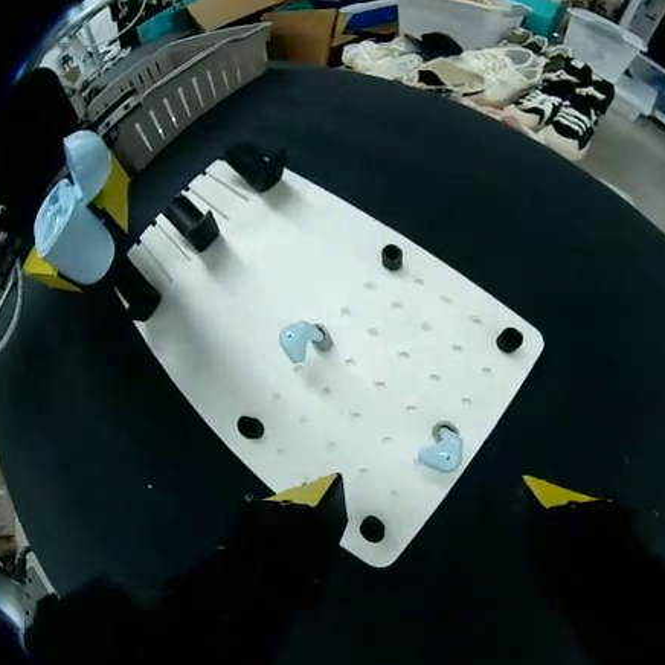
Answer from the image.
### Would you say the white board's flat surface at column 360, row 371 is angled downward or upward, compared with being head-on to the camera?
up

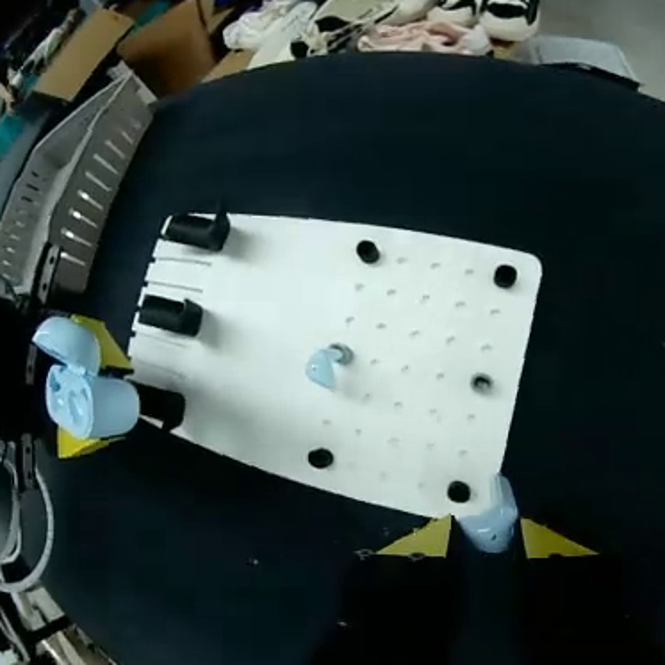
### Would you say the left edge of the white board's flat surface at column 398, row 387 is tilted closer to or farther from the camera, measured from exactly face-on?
farther

